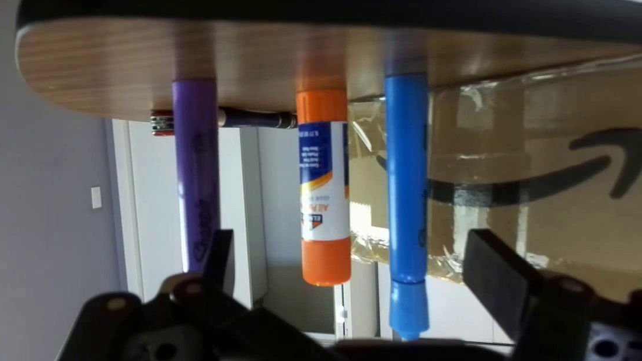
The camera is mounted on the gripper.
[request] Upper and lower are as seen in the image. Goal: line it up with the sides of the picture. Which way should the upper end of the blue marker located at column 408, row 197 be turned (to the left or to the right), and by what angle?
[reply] turn it 1° to the right
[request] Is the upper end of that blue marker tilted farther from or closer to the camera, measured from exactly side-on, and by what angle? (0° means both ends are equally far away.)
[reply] 7° closer to the camera
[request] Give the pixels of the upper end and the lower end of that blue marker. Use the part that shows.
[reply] column 405, row 56 and column 410, row 340
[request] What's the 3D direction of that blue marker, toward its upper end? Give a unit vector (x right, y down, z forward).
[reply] [-0.04, -1.00, -0.07]
